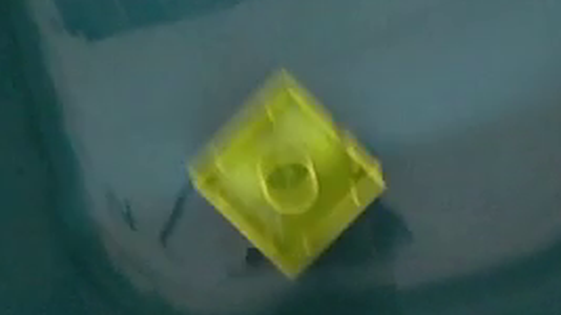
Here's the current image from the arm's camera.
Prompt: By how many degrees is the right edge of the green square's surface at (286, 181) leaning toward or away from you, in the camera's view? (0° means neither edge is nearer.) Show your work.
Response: Normal (right, down, forward): [-0.07, -0.07, -1.00]
Result: 3 degrees toward

